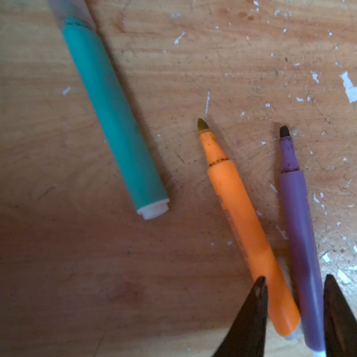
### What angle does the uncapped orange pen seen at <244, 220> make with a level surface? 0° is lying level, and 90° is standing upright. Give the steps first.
Ends: upper <198, 119>; lower <295, 332>
Axis, lower to upper (right, down, forward): [-0.39, -0.90, 0.19]
Up: [-0.36, -0.03, -0.93]
Result: 1 degree

